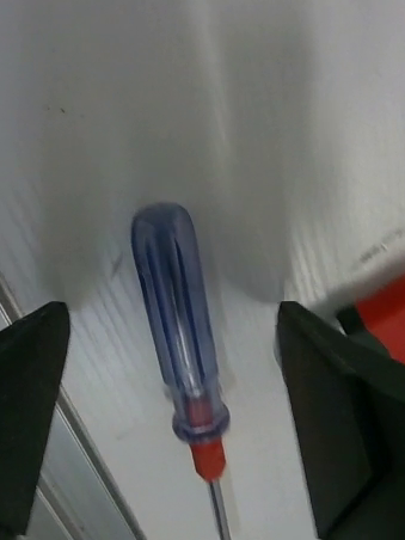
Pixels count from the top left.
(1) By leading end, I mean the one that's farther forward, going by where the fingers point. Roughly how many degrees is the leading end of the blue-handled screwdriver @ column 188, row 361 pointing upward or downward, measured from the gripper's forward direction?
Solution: 64 degrees upward
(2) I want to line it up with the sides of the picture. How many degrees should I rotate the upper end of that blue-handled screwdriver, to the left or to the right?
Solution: Turn it 12 degrees to the right
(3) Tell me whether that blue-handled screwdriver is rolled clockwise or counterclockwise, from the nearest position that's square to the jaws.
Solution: Counterclockwise
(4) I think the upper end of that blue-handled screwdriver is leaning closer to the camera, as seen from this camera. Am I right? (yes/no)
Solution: Yes
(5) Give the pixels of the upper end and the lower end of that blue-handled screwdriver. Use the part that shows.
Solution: column 155, row 204 and column 227, row 539
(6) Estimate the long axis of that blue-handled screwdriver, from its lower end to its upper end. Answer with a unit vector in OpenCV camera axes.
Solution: [-0.16, -0.89, -0.43]
